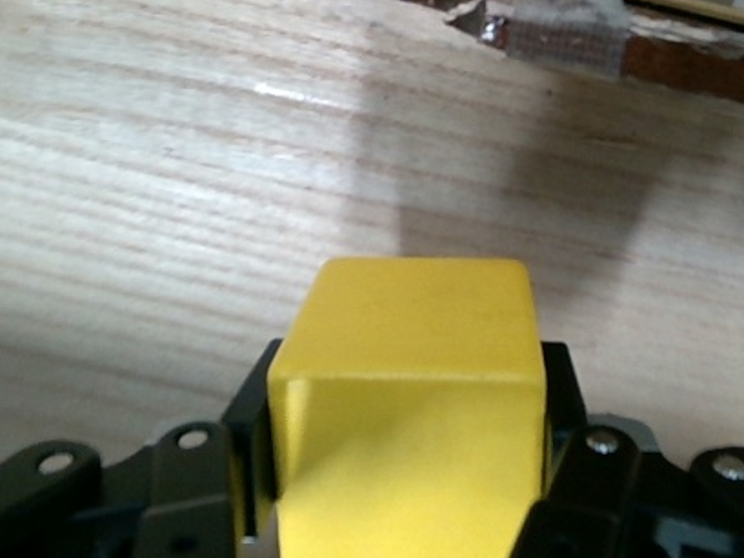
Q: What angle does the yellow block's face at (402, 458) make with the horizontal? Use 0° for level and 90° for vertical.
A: 5 deg
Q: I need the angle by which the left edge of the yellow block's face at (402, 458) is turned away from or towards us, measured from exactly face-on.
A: Away by 7 deg
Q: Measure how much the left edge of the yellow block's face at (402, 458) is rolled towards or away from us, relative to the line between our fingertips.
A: Away by 1 deg
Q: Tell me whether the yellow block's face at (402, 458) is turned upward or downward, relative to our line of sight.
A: Down
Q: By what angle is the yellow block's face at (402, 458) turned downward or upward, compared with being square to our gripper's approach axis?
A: Down by 7 deg
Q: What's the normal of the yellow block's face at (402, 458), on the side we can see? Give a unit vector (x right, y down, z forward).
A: [-0.14, 0.43, -0.89]
